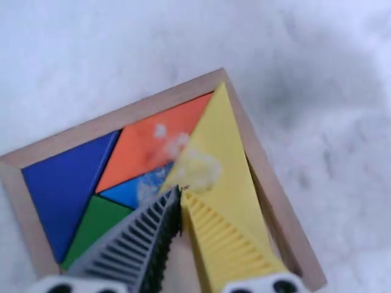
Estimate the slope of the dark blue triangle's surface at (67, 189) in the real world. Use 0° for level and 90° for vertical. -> 2°
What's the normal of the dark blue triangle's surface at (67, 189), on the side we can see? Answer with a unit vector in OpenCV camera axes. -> (0.09, -0.03, -1.00)
